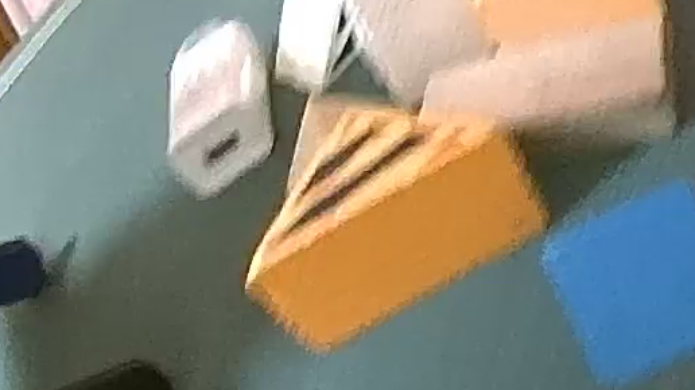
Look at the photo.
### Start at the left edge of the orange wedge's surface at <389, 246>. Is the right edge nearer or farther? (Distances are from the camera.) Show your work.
Normal (right, down, forward): [0.24, 0.50, -0.83]
Result: farther

